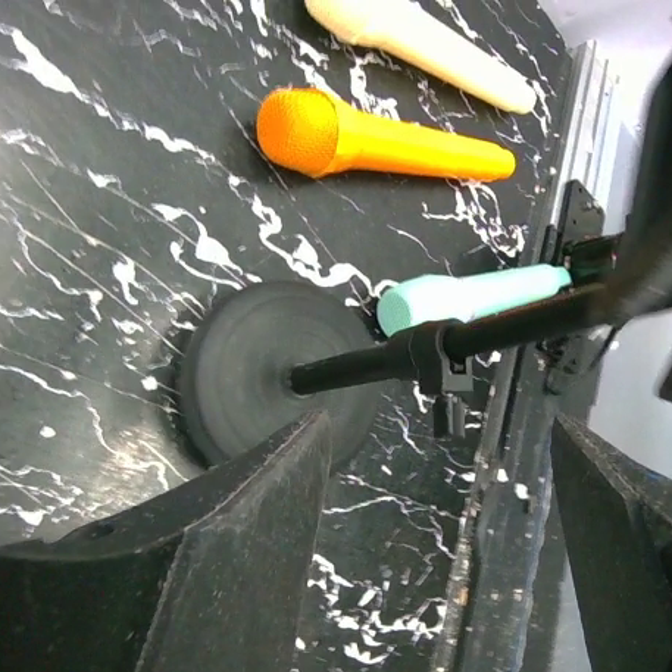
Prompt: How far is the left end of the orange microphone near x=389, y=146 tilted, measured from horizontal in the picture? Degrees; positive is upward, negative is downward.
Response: 9

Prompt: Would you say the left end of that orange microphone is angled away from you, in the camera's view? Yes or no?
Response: No

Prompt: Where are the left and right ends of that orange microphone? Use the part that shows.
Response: x=257, y=125 and x=515, y=167

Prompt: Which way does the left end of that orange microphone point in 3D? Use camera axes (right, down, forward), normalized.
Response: [-0.73, 0.15, -0.67]

